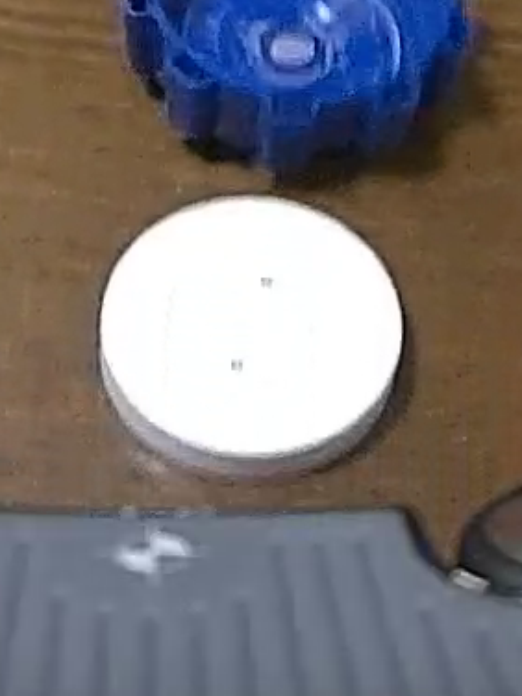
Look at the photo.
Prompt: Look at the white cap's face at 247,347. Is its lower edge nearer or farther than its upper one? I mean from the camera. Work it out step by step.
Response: Normal (right, down, forward): [0.07, -0.48, -0.88]
Result: nearer

